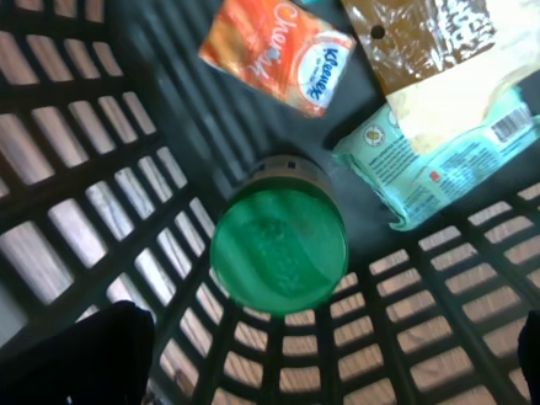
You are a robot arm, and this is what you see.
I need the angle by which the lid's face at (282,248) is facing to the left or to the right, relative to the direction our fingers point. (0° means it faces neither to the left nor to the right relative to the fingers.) Right by 7°
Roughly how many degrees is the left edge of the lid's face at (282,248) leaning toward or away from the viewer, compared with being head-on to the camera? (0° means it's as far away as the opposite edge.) 0°
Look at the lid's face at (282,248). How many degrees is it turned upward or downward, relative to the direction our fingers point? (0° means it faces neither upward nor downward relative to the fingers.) Up by 16°
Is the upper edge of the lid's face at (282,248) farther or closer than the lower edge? Closer
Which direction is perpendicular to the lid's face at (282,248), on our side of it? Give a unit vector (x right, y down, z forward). (-0.04, 0.21, -0.98)
